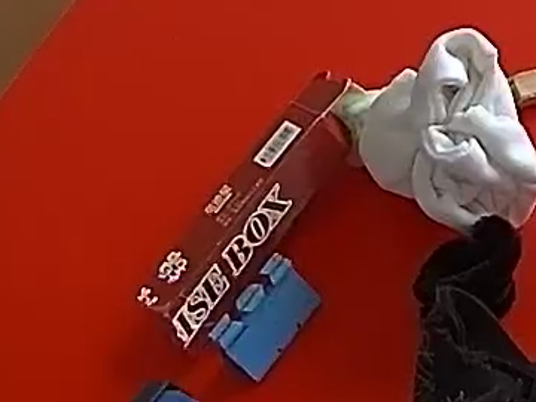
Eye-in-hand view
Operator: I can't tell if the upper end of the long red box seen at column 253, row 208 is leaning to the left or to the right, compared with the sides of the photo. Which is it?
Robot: right
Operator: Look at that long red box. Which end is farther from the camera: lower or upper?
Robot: upper
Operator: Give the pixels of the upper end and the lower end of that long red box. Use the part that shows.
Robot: column 350, row 83 and column 160, row 335
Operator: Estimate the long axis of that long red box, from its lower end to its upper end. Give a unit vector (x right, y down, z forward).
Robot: x=0.60, y=-0.78, z=0.16
